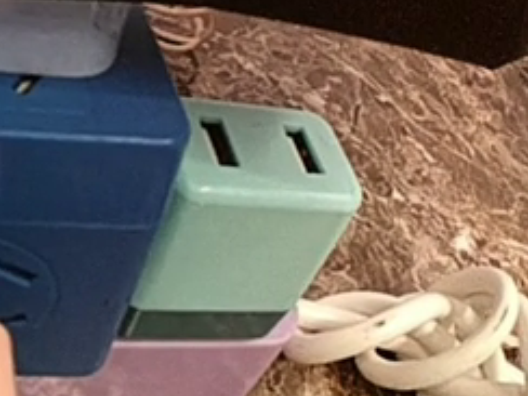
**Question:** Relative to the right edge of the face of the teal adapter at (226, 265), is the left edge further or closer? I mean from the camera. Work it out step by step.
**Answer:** Normal (right, down, forward): [0.28, 0.74, -0.61]
Result: Closer.

